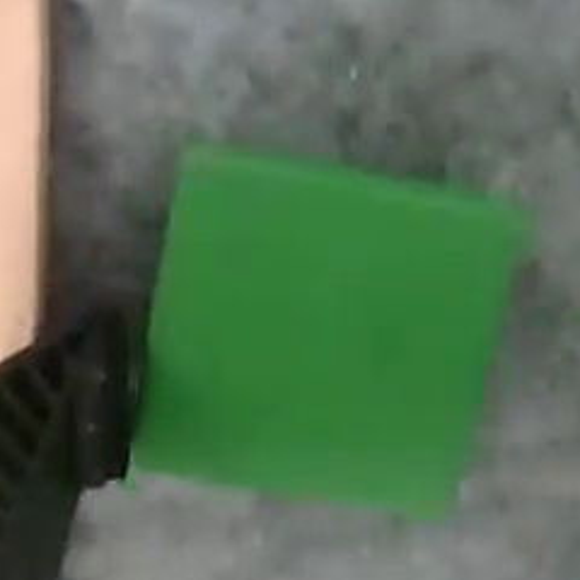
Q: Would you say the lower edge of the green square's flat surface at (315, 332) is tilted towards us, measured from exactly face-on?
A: No
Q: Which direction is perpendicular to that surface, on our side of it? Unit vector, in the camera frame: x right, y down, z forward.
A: x=0.04, y=0.32, z=-0.95
